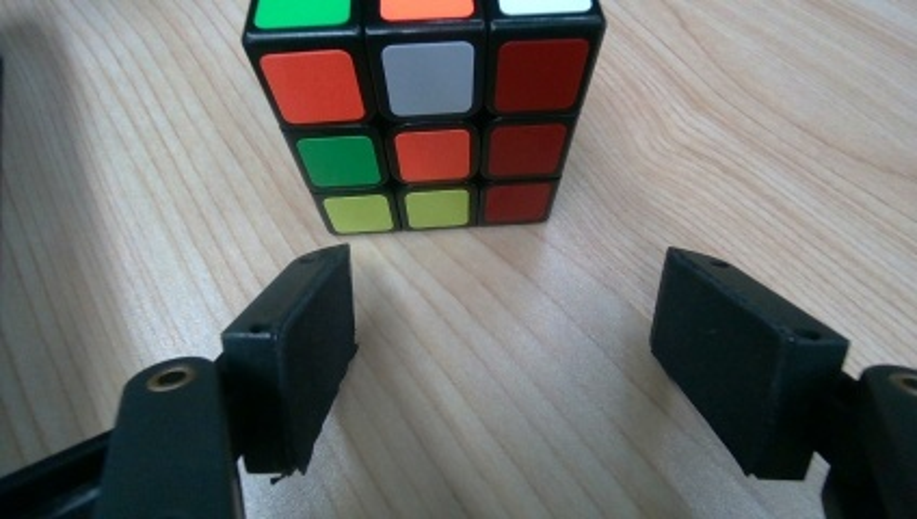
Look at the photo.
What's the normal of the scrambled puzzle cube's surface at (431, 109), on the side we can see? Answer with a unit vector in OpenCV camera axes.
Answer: (0.08, 0.87, -0.49)
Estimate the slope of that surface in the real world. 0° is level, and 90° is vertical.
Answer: 90°.
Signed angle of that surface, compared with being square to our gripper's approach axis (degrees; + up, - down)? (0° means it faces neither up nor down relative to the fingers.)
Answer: -43
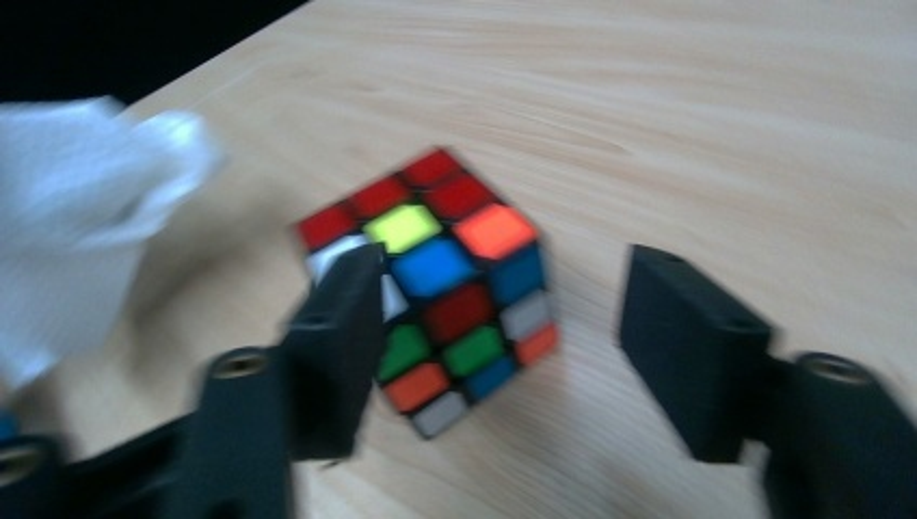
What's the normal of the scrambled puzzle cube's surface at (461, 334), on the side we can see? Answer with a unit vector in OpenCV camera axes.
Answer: (0.46, 0.56, -0.69)
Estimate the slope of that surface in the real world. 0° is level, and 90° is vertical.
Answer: 88°.
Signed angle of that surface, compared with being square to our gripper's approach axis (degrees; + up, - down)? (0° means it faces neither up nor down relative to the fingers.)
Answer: -21
